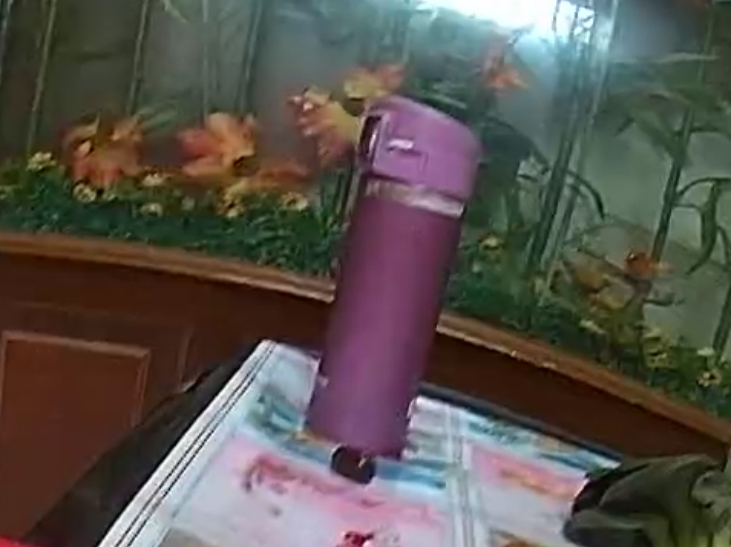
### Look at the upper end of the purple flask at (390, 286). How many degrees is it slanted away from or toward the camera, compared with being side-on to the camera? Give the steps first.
Ends: upper (433, 103); lower (343, 473)
Axis, lower to upper (right, down, forward): x=0.24, y=-0.97, z=-0.11
Result: 7° toward the camera

